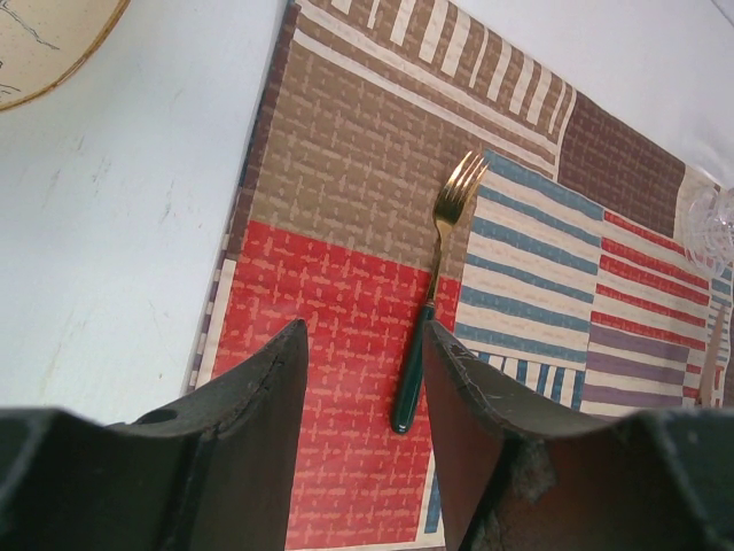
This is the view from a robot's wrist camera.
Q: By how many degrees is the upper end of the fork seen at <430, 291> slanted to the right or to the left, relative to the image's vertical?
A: 13° to the right
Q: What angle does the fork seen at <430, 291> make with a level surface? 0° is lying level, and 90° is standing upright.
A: 2°
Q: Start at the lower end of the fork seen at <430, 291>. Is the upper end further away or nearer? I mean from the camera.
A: Further away
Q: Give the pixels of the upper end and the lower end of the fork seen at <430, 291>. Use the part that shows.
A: <463, 150> and <397, 432>
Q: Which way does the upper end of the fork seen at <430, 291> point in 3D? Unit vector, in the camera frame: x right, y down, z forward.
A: [0.25, -0.95, 0.20]
